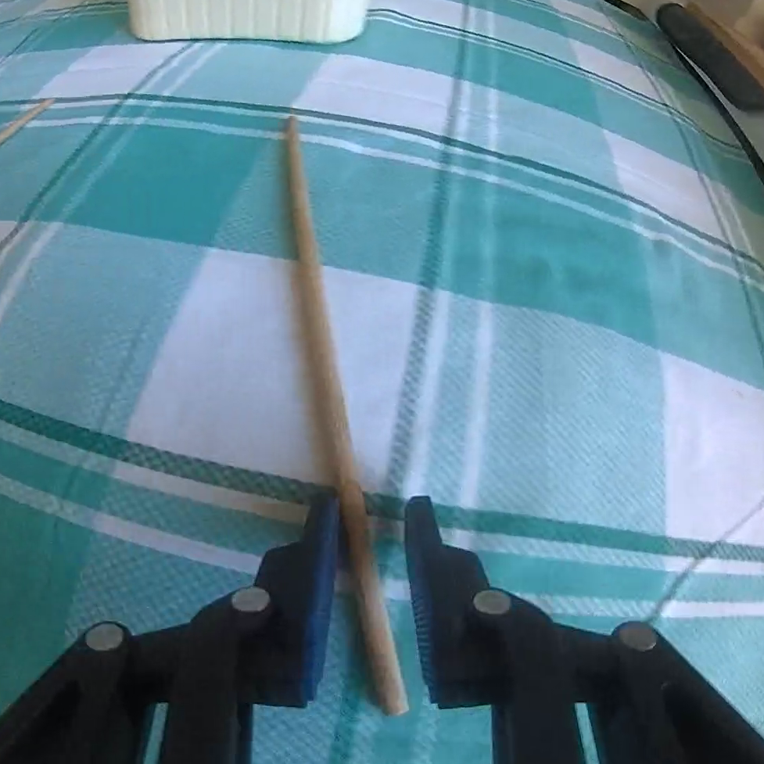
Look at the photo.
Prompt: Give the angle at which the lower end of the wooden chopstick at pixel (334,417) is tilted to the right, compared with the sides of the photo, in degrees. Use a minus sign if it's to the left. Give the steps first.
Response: Ends: lower (394,715); upper (286,116)
Result: 10

